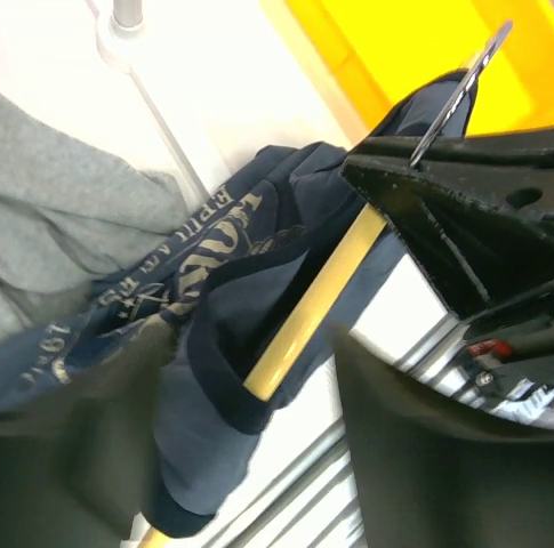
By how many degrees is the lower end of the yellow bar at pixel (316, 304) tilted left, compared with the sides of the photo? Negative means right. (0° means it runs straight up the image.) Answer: 35
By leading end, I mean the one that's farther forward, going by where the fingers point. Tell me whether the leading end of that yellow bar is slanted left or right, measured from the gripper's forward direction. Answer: Right.
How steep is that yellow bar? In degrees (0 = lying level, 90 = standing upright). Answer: 6 deg.
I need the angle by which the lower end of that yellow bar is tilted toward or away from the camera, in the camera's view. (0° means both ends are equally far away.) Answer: 10 deg toward.
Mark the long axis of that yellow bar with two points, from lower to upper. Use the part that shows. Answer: (253, 394) and (379, 212)
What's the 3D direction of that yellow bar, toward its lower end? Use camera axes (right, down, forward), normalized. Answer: [-0.57, 0.81, -0.17]
